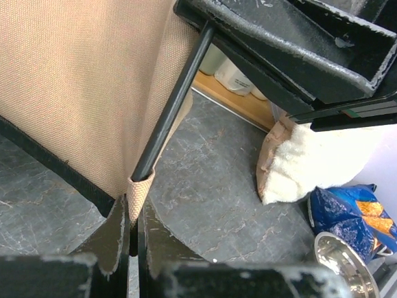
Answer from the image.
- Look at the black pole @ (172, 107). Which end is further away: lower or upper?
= the upper end
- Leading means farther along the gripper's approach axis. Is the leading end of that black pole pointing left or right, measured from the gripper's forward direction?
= right
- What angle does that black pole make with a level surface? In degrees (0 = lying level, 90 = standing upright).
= 44°
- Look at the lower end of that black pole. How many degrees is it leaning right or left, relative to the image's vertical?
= 25° left
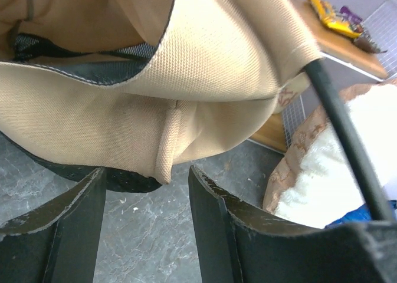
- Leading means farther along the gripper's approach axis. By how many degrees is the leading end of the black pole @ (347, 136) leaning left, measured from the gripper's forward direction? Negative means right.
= 24
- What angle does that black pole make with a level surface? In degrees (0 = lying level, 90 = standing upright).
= 18°
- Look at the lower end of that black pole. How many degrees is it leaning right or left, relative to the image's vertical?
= 25° right
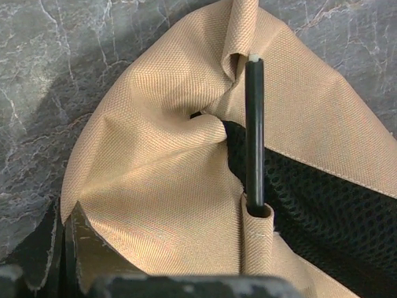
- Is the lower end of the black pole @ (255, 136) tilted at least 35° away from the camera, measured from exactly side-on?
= no
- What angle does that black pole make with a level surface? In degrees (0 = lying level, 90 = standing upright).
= 7°
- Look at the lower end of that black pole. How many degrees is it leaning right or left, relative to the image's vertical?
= 0°
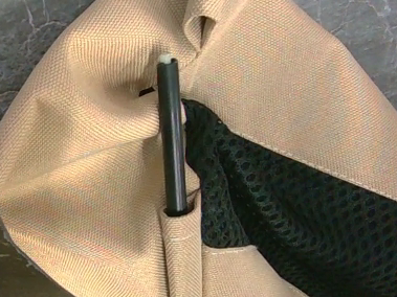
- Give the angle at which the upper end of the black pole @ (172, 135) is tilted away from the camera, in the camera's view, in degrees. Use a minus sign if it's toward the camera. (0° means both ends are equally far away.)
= -11
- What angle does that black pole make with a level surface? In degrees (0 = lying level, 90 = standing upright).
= 14°
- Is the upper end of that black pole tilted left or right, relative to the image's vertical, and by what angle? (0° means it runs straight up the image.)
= 4° left
